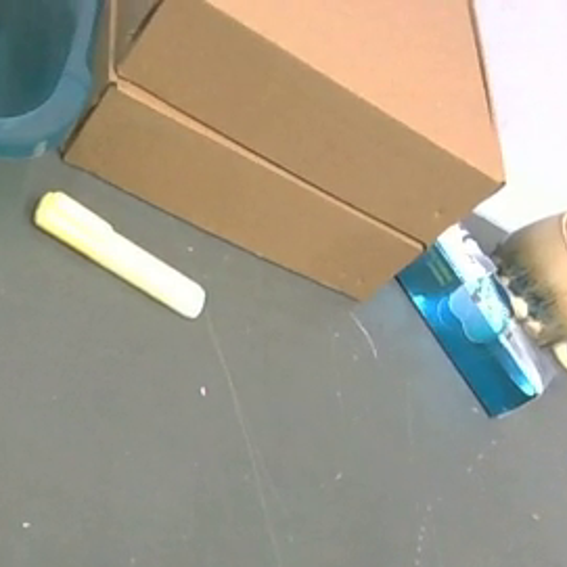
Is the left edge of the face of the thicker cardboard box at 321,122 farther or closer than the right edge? Closer.
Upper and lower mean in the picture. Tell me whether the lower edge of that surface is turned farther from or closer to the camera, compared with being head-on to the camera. Farther.
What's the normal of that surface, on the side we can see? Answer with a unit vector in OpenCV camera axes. x=0.13, y=0.71, z=-0.69
